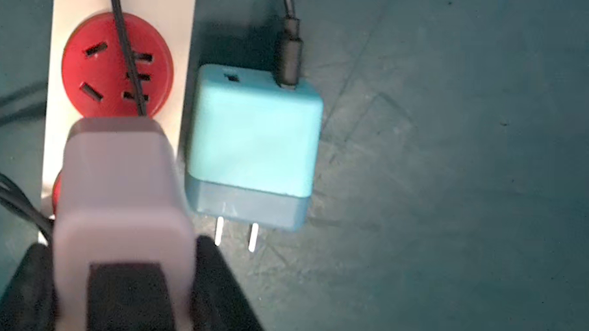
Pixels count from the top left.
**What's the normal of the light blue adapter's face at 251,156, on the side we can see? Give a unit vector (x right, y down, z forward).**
(0.21, 0.37, -0.91)

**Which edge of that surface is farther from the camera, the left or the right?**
right

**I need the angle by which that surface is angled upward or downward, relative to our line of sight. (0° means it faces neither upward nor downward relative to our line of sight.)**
down by 21 degrees

